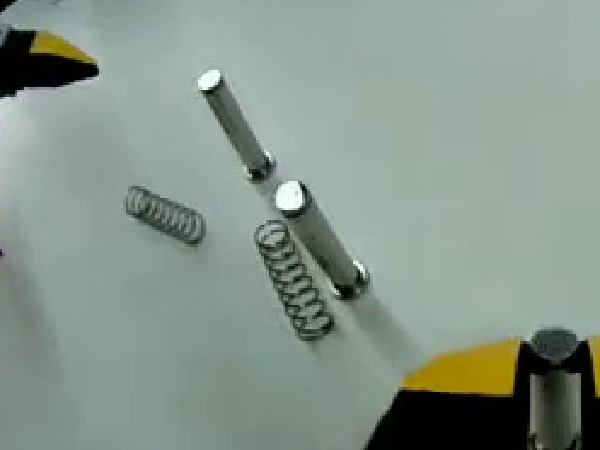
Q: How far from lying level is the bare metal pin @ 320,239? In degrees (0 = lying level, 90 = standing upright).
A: 89°
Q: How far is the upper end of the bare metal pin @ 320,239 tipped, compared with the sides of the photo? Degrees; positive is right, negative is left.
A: -35
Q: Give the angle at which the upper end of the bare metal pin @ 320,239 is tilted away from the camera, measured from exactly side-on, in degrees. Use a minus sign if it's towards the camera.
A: -53
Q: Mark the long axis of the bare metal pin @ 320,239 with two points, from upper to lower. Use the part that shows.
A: 282,183 and 359,294
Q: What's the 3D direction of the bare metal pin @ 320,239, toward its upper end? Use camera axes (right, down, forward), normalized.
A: (-0.38, -0.54, -0.75)
